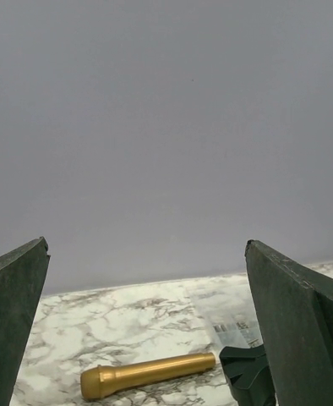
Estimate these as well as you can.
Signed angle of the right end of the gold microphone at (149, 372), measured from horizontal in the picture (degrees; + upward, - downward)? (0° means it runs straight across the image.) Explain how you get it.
Ends: right (215, 359); left (80, 386)
Result: 11
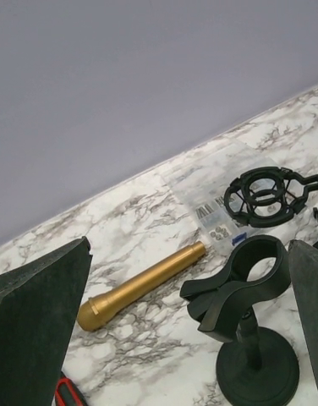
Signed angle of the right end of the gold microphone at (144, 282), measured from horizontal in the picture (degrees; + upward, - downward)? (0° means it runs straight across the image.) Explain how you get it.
Ends: right (203, 244); left (78, 324)
Result: 32
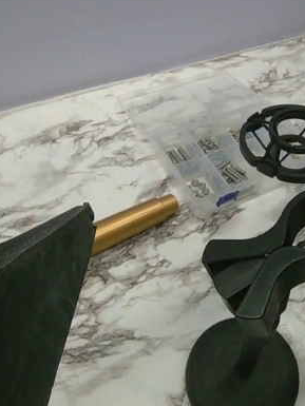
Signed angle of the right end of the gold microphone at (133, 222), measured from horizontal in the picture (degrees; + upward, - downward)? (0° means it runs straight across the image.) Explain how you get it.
Ends: right (177, 201); left (87, 244)
Result: 25
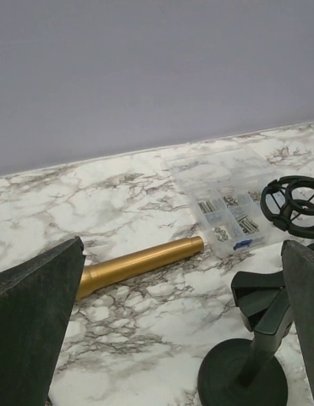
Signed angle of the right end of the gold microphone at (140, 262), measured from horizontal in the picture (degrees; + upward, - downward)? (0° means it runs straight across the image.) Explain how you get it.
Ends: right (203, 241); left (72, 284)
Result: 18
